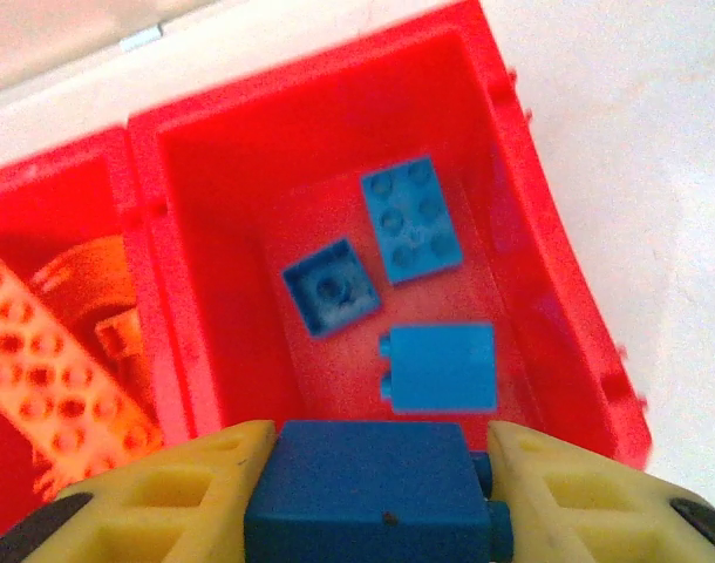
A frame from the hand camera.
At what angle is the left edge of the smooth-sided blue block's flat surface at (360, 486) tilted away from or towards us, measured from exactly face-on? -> 1° away.
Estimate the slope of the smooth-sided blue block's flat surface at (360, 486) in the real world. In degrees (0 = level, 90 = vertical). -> 68°.
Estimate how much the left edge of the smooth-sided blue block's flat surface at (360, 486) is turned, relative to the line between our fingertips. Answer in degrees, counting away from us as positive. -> 0
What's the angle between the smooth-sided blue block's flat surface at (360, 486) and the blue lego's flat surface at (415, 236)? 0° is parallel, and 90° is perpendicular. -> 73°.
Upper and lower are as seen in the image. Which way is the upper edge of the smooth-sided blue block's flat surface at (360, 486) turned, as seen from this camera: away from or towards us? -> Away.
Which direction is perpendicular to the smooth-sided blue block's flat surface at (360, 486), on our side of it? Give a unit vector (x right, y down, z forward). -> (-0.01, -0.97, -0.23)
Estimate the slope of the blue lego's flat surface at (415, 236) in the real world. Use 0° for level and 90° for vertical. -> 4°.
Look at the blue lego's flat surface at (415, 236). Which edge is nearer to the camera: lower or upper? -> Lower.
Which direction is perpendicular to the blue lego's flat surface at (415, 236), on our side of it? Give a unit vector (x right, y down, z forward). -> (-0.15, -0.08, -0.99)
